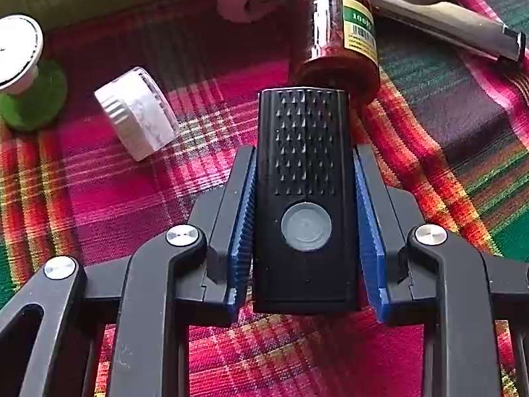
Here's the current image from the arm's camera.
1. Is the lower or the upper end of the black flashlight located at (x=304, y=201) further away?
Upper
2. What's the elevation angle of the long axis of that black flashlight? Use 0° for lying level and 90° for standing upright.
6 degrees
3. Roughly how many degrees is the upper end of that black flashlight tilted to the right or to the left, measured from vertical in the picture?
Left by 3 degrees
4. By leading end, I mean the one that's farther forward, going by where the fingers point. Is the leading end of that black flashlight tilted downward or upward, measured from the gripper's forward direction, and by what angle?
Up by 42 degrees
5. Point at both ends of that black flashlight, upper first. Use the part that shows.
(x=299, y=85) and (x=309, y=315)
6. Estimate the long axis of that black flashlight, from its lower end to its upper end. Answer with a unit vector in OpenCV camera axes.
[-0.01, -0.98, 0.22]
